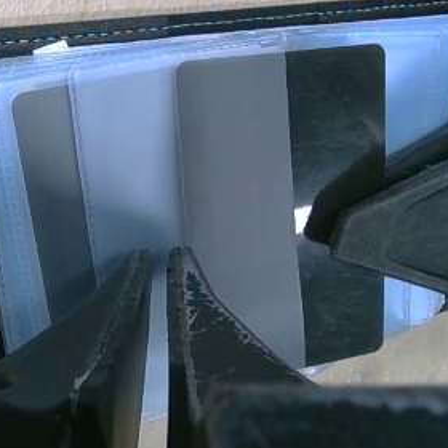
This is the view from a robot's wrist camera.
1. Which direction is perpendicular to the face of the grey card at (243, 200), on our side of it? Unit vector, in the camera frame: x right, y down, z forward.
[0.39, 0.31, -0.87]
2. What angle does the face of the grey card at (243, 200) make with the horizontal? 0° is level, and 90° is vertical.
3 degrees
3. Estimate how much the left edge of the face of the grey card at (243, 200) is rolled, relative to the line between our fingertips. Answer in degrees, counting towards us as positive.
20
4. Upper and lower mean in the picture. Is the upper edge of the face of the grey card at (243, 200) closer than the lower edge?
yes
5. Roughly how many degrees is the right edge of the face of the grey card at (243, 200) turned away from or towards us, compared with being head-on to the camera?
26 degrees away from us
